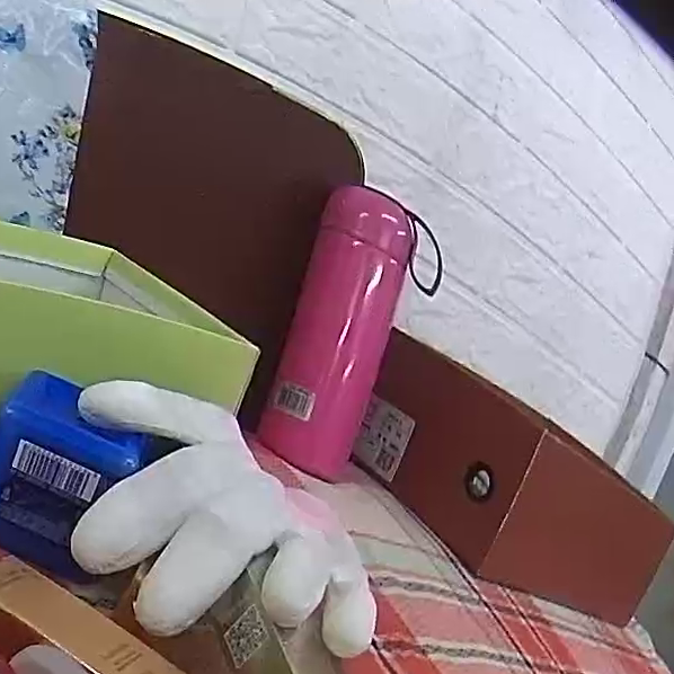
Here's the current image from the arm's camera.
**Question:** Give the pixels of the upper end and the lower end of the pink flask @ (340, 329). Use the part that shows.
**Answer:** (373, 189) and (296, 467)

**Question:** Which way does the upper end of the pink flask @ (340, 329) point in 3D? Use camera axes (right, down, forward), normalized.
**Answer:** x=0.34, y=-0.93, z=0.12

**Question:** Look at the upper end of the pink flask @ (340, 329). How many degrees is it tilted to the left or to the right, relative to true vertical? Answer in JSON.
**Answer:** {"direction": "left", "degrees": 4}

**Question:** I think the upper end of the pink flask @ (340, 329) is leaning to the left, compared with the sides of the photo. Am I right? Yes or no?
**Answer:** No.

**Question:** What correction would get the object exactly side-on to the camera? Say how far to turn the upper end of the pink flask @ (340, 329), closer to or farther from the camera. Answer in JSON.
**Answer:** {"turn": "closer", "degrees": 8}

